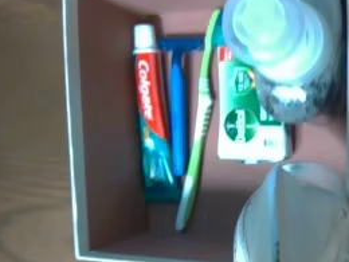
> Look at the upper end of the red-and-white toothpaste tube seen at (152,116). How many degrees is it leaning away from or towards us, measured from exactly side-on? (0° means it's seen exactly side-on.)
2 deg towards us
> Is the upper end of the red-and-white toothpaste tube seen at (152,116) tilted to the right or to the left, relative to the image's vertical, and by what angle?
5 deg to the left
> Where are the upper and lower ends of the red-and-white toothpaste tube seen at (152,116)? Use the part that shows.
(144,24) and (160,202)
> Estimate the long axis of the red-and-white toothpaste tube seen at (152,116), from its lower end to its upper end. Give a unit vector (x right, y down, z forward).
(-0.07, -1.00, -0.07)
